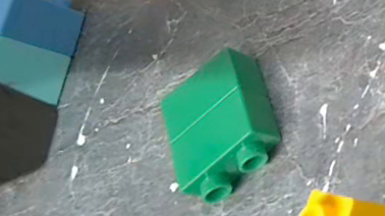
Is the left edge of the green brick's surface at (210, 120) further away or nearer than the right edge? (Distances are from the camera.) Further away
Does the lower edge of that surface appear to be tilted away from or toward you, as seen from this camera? Toward
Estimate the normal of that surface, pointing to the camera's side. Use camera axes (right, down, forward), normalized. (-0.67, -0.31, -0.67)
